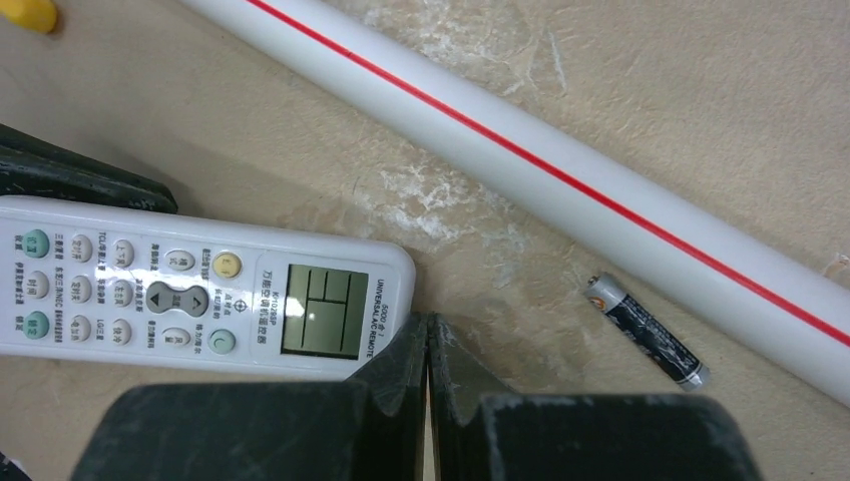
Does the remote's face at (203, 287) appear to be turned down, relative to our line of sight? yes
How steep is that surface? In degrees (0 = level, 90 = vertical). 24 degrees
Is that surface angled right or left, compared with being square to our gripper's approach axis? right
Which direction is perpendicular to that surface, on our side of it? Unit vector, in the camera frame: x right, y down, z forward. x=0.10, y=0.14, z=-0.98
